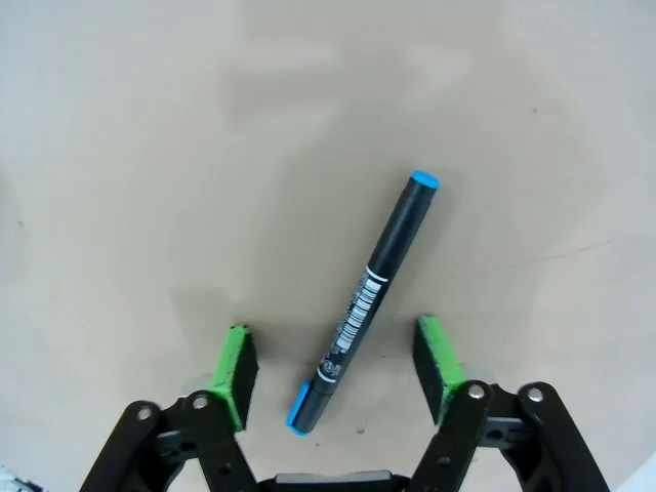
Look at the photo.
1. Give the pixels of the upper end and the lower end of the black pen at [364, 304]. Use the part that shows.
[427, 173] and [296, 433]
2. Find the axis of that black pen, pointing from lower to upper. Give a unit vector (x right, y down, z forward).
x=0.34, y=-0.85, z=-0.41
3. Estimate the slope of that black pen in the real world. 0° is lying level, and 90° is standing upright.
2 degrees.
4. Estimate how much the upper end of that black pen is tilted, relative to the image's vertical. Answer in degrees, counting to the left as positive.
-27
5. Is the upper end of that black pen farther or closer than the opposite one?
Closer.
